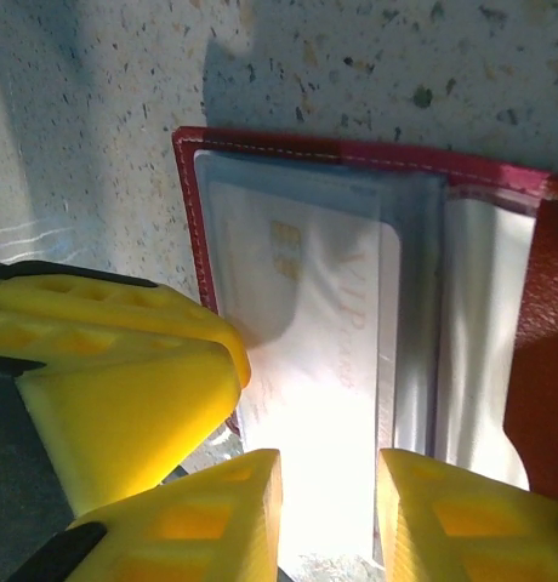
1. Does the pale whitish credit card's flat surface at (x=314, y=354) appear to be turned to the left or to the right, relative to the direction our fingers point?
Left
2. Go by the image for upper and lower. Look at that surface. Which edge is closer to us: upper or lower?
Upper
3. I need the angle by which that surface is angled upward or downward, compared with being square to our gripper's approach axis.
Down by 2 deg
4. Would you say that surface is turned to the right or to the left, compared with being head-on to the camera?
Left
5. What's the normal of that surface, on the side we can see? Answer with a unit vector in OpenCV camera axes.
[-0.75, 0.35, -0.56]
